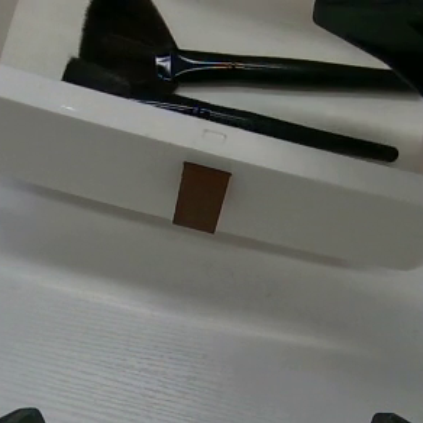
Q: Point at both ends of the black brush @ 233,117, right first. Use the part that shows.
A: 396,159 and 63,75
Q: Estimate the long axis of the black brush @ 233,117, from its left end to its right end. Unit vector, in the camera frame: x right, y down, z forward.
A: (0.97, 0.22, 0.05)
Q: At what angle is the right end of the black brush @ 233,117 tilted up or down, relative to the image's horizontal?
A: Down by 14°.
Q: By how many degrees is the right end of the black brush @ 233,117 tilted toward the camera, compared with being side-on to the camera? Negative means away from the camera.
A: -4
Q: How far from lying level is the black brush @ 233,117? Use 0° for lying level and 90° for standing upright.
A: 1°.
